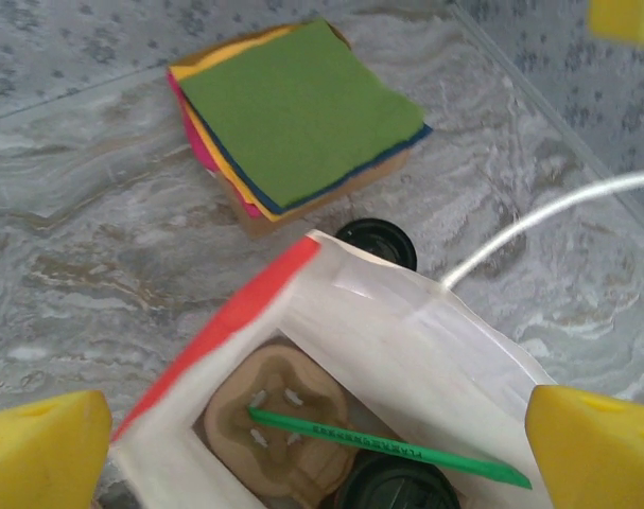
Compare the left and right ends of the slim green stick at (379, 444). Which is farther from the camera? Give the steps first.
Ends: left (247, 413); right (531, 479)
Axis, right to left (right, down, forward): (-0.80, 0.07, 0.60)
Result: The left end.
